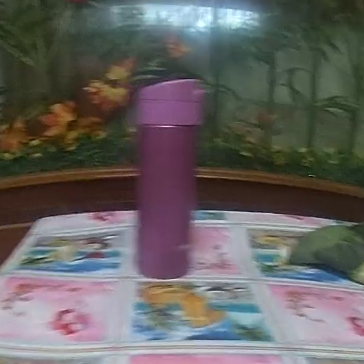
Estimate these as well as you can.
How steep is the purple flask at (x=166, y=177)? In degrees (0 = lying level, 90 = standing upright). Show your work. Ends: lower (x=163, y=279); upper (x=170, y=77)
Axis, upper to lower (right, down, forward): (-0.05, 0.98, 0.21)
Up: (0.04, -0.98, -0.18)
Result: 88 degrees
